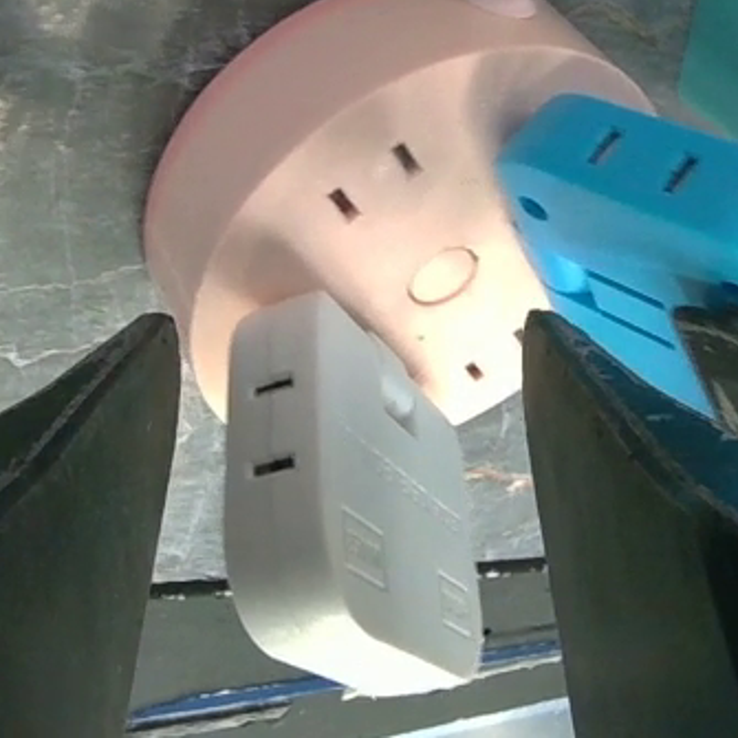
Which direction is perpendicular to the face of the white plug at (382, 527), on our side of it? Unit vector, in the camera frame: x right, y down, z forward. (0.87, -0.25, -0.42)
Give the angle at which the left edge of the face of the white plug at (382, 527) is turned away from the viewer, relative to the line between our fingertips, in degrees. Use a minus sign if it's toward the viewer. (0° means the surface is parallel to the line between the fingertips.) -60
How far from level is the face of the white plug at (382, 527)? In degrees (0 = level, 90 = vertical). 65°
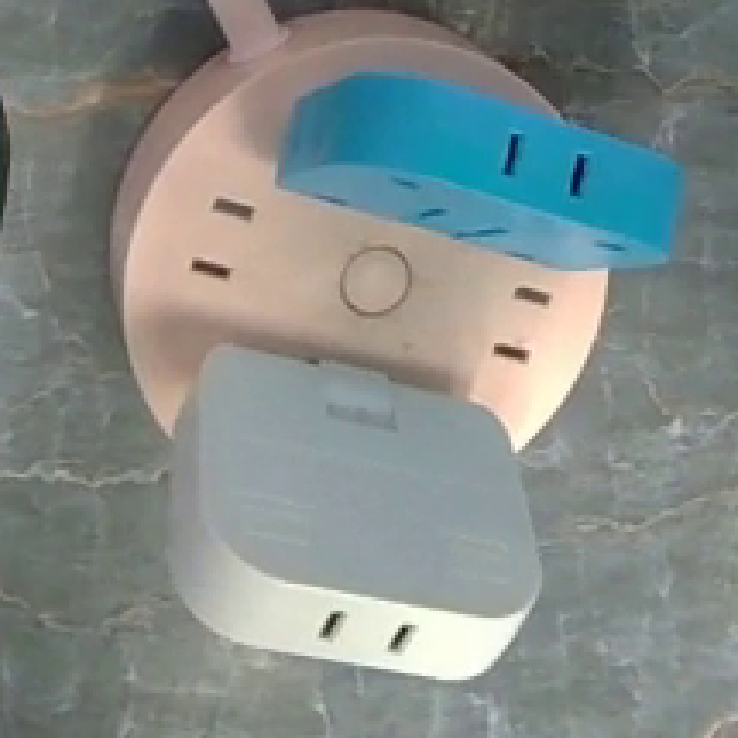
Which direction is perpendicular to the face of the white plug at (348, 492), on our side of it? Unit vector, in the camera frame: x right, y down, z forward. (0.39, -0.70, -0.60)
